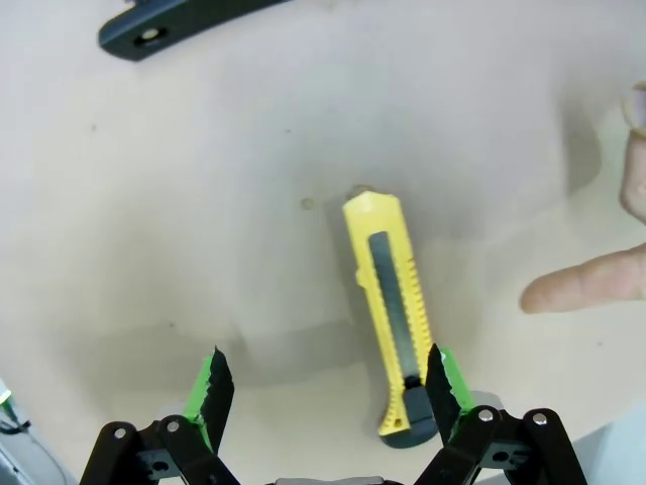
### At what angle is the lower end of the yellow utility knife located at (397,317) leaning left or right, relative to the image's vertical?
Right by 10°.

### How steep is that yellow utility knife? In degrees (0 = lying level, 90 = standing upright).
2°.

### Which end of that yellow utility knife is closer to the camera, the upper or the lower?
The upper end.

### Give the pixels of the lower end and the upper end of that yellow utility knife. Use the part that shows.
(417,445) and (371,189)

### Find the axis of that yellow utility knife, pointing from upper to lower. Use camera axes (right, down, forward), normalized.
(0.24, 0.94, 0.25)

